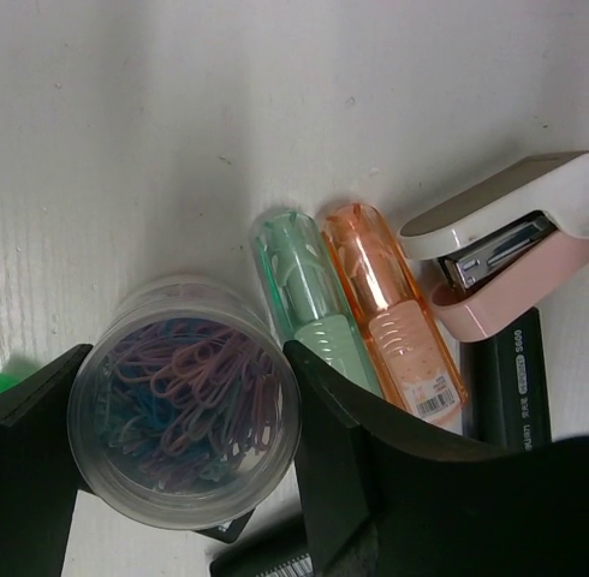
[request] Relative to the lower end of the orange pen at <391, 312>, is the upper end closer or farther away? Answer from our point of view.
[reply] closer
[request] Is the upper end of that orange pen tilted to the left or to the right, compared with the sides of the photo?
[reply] left
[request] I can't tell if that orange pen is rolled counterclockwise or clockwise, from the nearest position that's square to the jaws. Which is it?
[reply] CCW
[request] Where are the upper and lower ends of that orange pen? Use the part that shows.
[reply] <343, 207> and <442, 425>
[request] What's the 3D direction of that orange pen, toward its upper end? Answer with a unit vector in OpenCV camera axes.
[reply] (-0.42, -0.88, -0.20)
